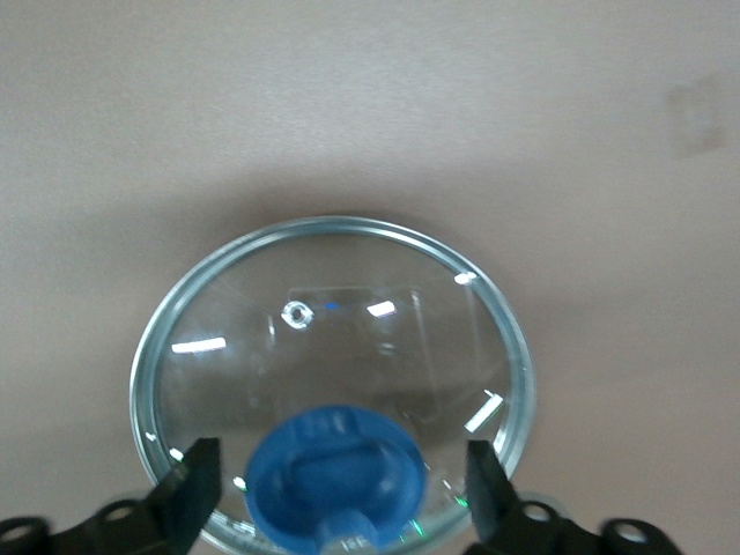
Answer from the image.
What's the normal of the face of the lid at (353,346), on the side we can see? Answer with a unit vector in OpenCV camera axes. (0.07, 0.24, -0.97)
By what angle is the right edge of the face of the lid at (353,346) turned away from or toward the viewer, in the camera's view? away by 2 degrees
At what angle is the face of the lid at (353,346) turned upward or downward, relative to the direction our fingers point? down by 10 degrees
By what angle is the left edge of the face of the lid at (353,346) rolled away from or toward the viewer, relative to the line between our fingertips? toward by 5 degrees
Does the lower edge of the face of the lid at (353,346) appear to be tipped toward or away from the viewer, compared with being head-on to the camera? away
